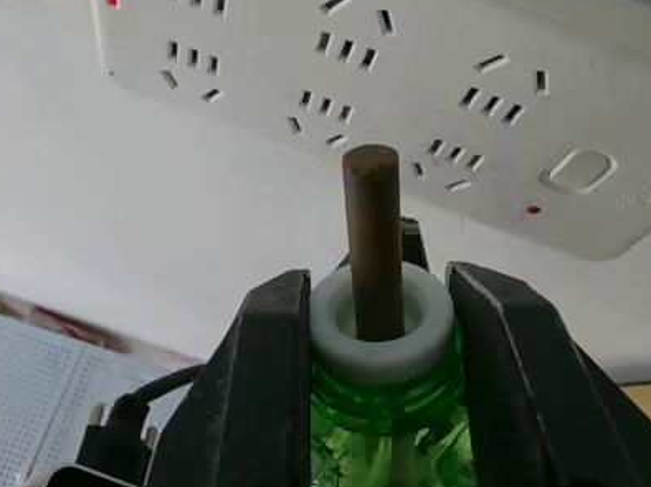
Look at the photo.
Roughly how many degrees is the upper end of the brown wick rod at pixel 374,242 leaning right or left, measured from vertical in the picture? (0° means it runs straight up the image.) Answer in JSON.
{"direction": "left", "degrees": 3}
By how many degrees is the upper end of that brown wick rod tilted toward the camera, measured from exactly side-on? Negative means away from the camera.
31
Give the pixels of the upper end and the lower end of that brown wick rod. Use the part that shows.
369,145 and 380,341
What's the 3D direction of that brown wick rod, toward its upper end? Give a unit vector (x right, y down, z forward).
(-0.09, -0.86, -0.51)
